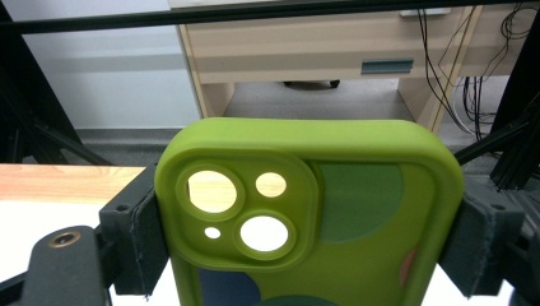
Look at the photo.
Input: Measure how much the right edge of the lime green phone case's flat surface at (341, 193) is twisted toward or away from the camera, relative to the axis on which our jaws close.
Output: 2° toward.
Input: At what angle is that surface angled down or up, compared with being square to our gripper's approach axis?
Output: 6° down.
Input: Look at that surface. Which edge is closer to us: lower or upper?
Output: Upper.
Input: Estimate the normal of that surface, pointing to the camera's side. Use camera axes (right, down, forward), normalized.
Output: [-0.03, 0.40, -0.92]
